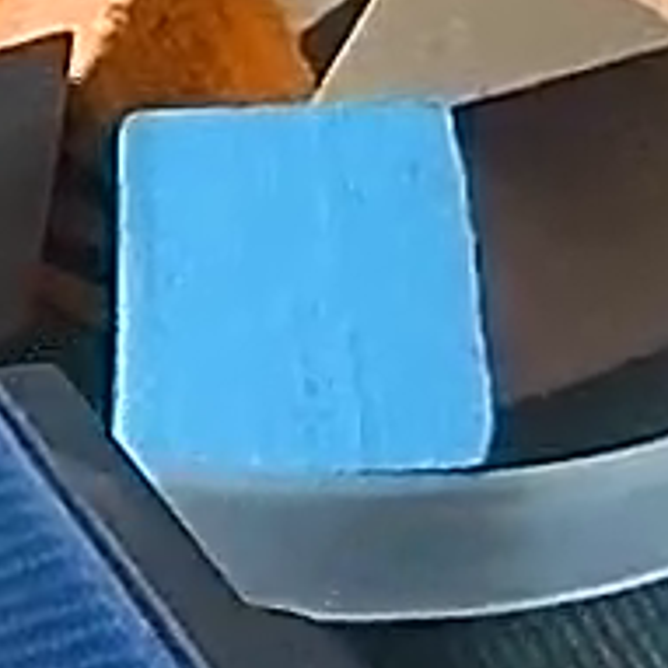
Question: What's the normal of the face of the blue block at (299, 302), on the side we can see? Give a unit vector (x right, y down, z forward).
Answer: (0.14, -0.66, -0.74)

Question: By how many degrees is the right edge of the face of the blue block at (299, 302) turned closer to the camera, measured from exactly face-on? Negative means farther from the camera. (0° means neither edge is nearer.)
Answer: -10

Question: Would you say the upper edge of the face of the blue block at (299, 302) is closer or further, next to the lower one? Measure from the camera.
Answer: further

